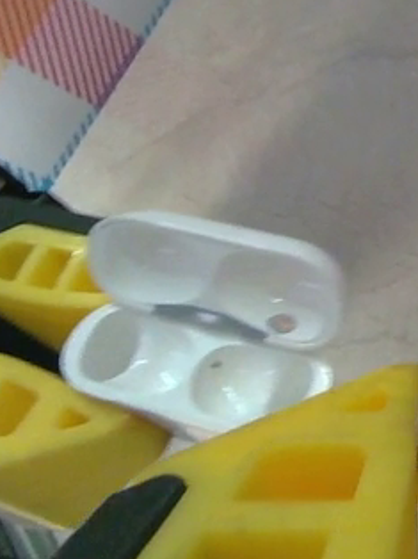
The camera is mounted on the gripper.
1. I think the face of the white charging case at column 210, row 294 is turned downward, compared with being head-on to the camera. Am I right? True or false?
True
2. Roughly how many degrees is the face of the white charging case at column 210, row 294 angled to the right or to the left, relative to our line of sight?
34° to the left
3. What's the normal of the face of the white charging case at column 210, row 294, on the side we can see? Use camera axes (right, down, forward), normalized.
[-0.53, 0.32, -0.79]
